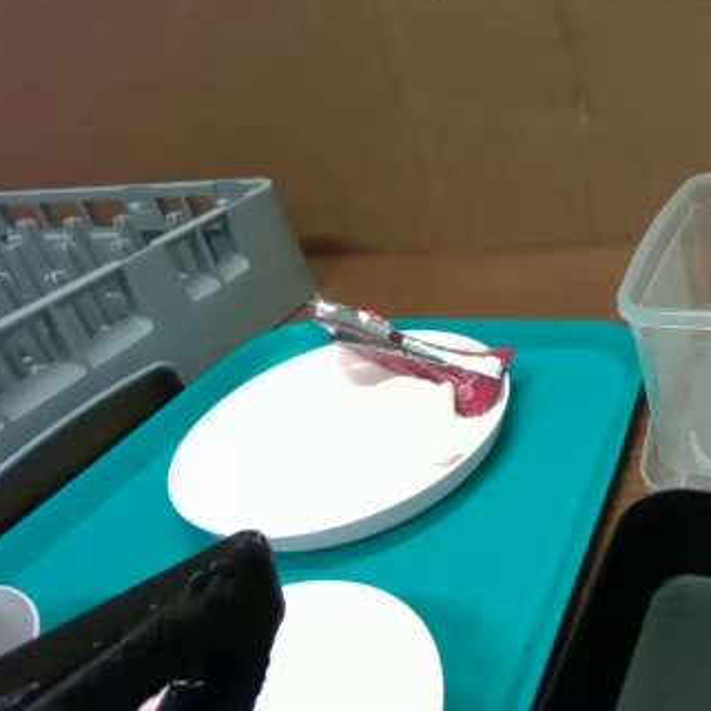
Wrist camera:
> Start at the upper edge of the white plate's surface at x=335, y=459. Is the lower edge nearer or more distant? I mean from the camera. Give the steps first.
Normal (right, down, forward): (-0.25, -0.86, -0.45)
Result: Nearer
